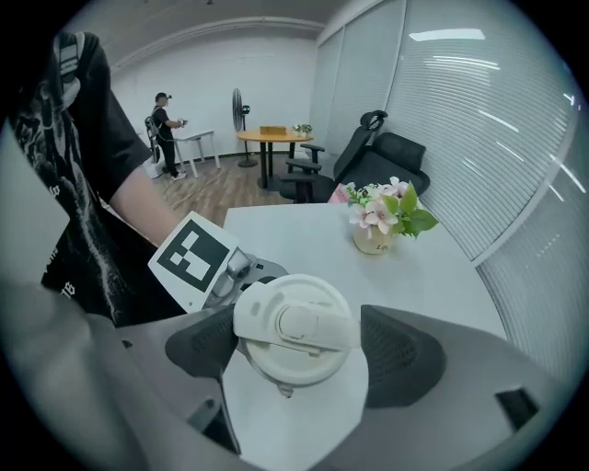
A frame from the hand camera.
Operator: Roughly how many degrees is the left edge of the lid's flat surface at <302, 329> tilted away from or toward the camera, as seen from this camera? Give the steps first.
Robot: Normal (right, down, forward): (0.06, -0.53, -0.84)
Result: Toward the camera by 6°.
